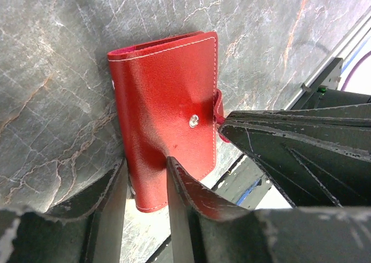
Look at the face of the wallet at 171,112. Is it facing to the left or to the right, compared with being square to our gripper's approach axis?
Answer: To the right
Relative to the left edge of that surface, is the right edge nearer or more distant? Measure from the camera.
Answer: More distant
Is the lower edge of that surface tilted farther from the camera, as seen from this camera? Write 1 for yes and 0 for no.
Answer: 1
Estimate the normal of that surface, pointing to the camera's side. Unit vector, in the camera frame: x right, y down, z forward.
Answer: [0.69, 0.33, -0.65]
